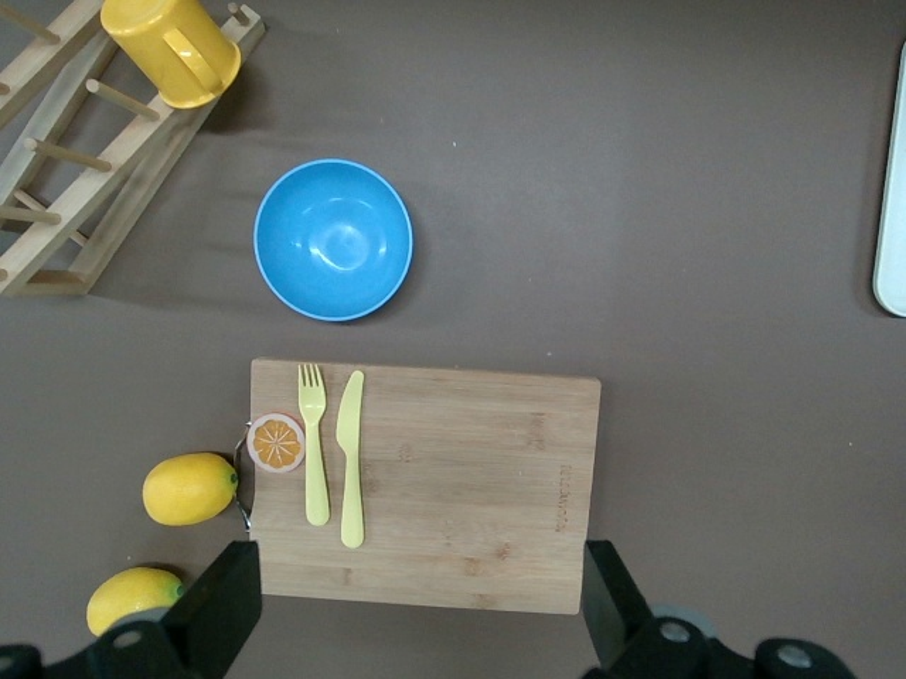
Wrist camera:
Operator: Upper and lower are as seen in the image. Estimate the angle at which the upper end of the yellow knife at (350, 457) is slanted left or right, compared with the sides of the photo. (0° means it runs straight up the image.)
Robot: 2° left
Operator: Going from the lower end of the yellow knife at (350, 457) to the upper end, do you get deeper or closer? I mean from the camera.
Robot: closer
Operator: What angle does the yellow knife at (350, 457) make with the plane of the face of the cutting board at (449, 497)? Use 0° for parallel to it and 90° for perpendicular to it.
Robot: 1°
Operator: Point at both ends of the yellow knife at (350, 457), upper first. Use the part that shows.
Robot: (348, 371) and (353, 547)
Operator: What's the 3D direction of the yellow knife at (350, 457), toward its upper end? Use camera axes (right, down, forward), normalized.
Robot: (-0.01, -0.99, -0.10)
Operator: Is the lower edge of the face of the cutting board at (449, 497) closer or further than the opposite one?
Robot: further
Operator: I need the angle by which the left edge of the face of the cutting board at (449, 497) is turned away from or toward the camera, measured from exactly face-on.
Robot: 2° away
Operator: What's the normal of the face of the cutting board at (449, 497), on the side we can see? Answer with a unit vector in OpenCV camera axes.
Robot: (-0.03, 0.12, -0.99)
